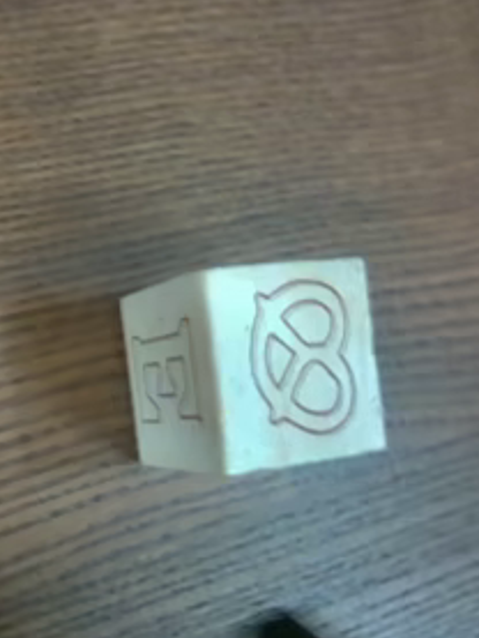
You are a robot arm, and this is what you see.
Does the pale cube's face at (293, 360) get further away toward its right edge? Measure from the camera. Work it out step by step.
Normal (right, down, forward): x=0.49, y=-0.15, z=-0.86
Result: Yep.
